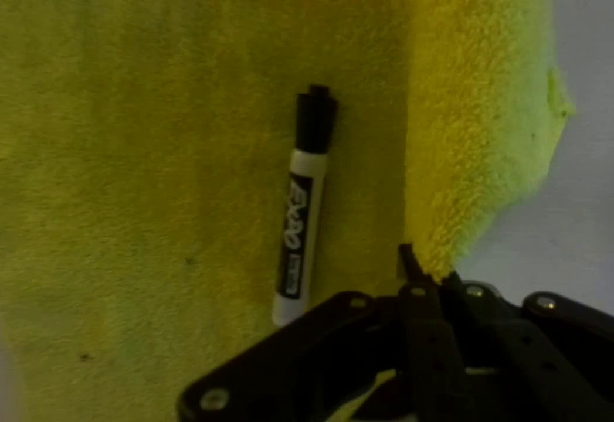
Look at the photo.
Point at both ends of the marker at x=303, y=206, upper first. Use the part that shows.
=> x=319, y=85 and x=286, y=326
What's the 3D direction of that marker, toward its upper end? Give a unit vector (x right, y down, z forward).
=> x=0.13, y=-0.95, z=-0.29
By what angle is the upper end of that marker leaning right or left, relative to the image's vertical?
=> 8° right.
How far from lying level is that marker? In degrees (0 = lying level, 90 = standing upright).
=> 7°.
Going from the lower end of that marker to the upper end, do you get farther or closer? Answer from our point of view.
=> Closer.
